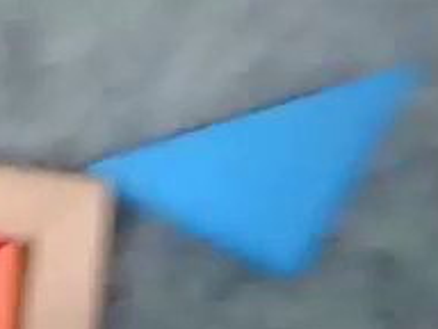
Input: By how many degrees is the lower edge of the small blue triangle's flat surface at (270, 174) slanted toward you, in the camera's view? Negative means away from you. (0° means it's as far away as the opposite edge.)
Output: 7
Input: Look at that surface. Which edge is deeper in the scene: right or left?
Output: the right edge
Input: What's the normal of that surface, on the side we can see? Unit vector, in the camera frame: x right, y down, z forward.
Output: [0.24, -0.13, -0.96]
